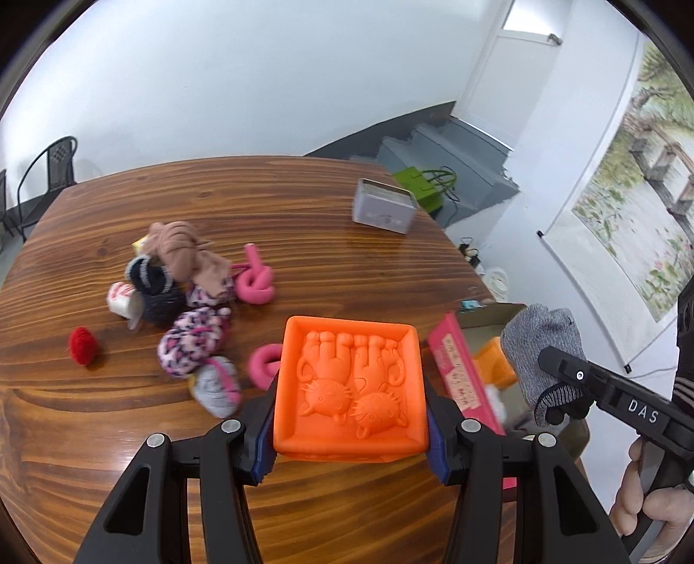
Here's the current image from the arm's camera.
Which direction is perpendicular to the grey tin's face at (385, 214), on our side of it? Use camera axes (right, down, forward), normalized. (-0.03, 0.67, -0.74)
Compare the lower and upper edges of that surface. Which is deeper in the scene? lower
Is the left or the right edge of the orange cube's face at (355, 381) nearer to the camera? left
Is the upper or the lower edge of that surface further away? upper
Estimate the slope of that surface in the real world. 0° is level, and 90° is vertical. 8°
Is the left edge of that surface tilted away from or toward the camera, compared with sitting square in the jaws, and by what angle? toward by 8°
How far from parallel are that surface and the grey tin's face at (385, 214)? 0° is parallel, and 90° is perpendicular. 82°
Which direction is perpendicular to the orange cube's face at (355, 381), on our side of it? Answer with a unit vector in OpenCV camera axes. (0.14, -0.62, -0.77)
